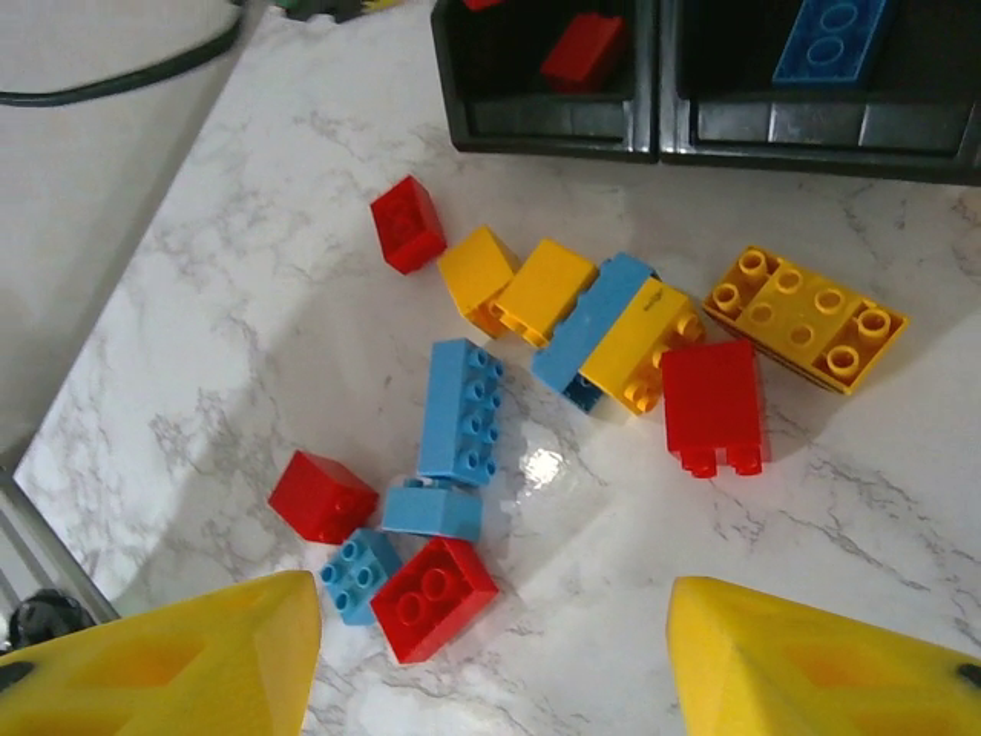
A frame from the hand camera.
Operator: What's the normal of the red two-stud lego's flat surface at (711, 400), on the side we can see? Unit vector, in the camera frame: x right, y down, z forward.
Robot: (-0.49, -0.32, -0.81)
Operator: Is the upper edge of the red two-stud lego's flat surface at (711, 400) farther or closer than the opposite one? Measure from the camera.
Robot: farther
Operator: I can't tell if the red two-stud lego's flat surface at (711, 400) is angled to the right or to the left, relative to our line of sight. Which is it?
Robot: to the left
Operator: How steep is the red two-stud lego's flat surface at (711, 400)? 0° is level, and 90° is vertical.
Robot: 1 degree
